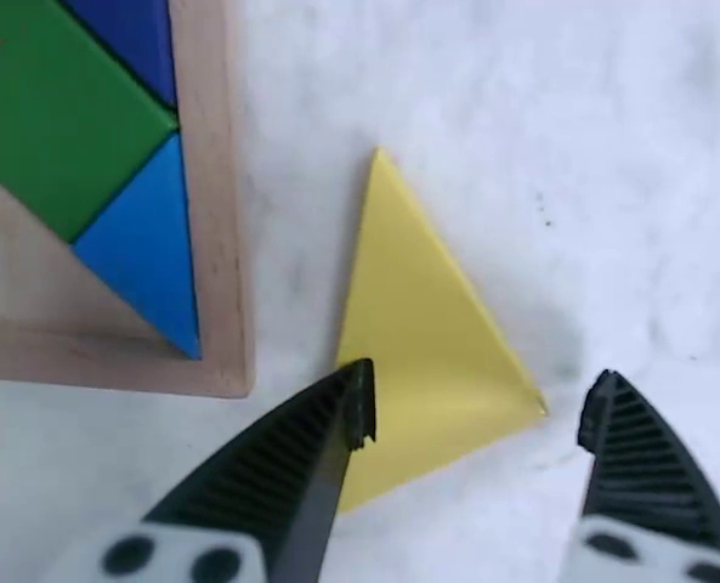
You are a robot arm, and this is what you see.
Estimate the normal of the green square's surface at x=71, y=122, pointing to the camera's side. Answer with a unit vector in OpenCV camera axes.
(-0.14, 0.37, -0.92)
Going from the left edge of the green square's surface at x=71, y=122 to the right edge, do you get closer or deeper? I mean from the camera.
Closer
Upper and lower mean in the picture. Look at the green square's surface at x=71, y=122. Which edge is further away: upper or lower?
Lower
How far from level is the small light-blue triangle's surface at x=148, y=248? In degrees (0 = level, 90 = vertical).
3°
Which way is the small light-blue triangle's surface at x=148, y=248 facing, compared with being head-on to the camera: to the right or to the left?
Left
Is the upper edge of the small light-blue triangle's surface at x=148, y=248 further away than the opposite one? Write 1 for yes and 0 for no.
0
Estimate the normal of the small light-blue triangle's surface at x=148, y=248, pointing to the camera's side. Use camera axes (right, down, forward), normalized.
(-0.08, 0.38, -0.92)
